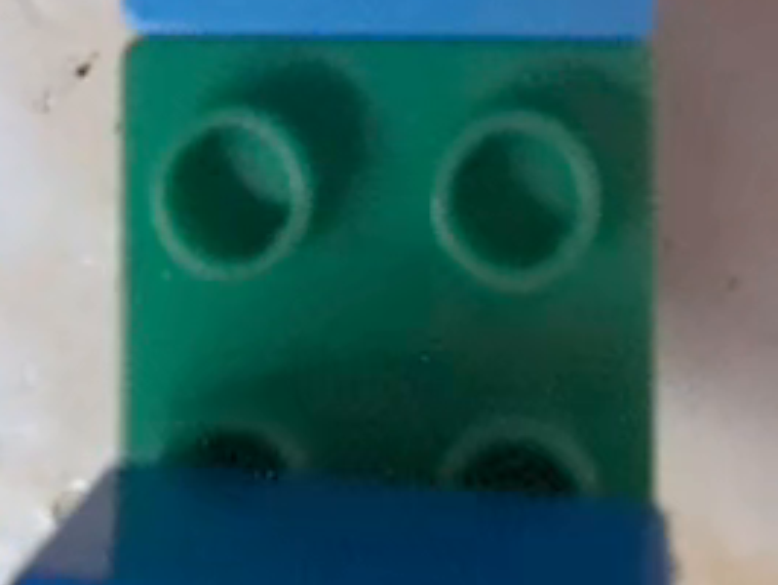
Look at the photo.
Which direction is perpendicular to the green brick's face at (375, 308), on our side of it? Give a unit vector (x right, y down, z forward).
(-0.09, 0.16, -0.98)
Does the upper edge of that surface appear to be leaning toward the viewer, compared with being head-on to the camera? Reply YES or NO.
YES
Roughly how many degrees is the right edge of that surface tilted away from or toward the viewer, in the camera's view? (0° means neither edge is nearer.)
toward by 6 degrees
